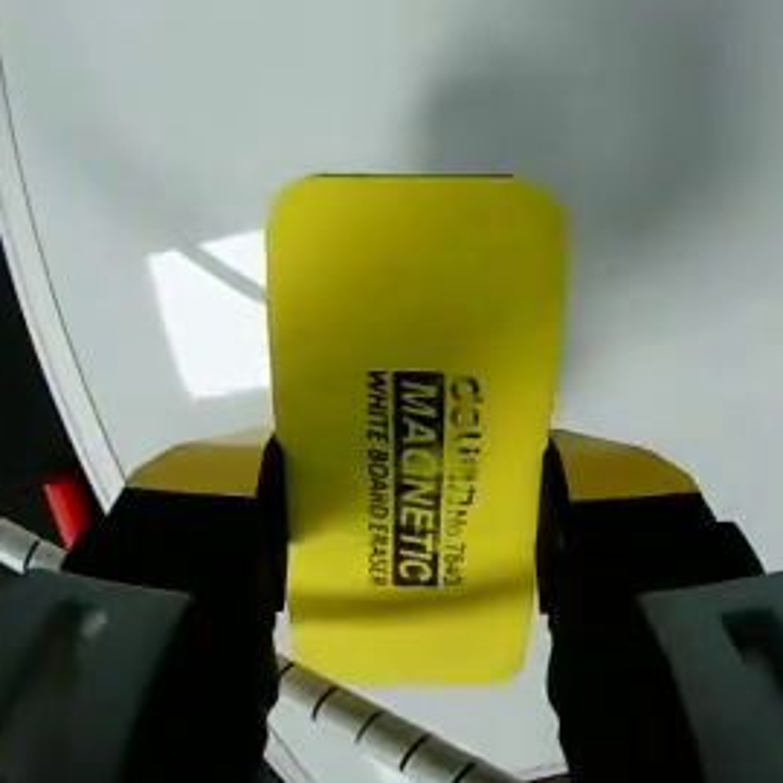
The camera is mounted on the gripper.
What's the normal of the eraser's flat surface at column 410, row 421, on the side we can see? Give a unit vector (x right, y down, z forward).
x=-0.04, y=0.33, z=-0.94
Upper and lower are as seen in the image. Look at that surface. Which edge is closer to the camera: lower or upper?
the upper edge
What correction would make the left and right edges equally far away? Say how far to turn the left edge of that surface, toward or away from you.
0°
